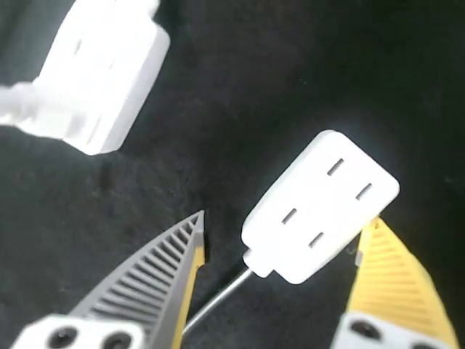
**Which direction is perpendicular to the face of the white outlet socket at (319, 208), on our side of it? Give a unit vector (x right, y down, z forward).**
(-0.07, 0.12, -0.99)

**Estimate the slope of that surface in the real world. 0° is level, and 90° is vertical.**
3 degrees

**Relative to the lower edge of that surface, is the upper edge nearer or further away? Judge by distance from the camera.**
nearer

